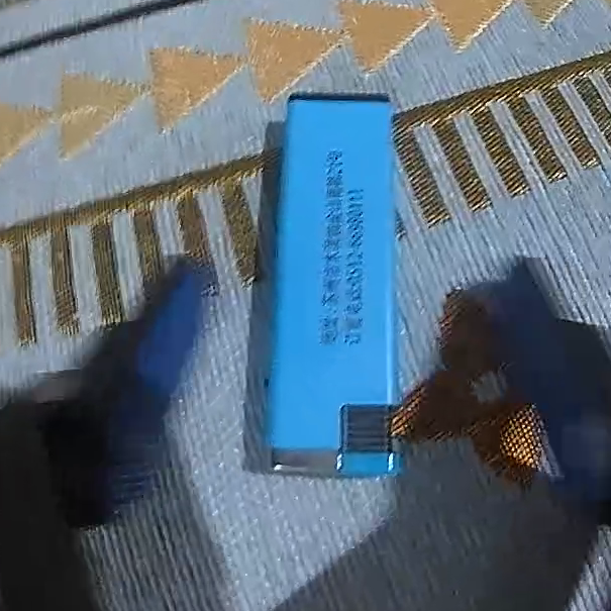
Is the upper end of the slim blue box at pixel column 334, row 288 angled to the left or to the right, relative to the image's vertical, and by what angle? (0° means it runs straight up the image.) to the left by 2°
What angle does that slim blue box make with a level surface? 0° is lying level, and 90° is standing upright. 0°
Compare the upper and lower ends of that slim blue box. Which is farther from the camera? the upper end
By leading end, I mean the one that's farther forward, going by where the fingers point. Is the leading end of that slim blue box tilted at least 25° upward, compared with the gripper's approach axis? yes
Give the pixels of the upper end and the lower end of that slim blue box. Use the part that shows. column 329, row 97 and column 340, row 477
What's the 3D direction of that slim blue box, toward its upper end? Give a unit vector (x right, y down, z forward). x=0.00, y=-0.96, z=0.29
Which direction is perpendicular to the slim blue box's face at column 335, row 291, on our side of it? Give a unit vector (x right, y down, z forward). x=-0.03, y=-0.29, z=-0.96
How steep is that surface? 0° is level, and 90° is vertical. 1°
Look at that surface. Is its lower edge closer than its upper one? yes
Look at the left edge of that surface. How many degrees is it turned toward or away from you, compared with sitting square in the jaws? toward me by 1°
